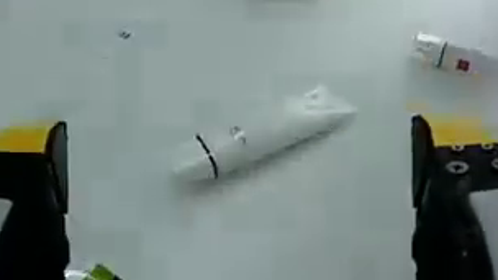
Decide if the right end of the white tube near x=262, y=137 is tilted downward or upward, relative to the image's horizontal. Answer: upward
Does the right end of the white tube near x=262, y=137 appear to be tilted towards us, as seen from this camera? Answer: no
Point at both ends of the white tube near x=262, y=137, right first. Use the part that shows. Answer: x=348, y=96 and x=173, y=169
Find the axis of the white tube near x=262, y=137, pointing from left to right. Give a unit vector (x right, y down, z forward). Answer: (0.86, -0.36, 0.37)
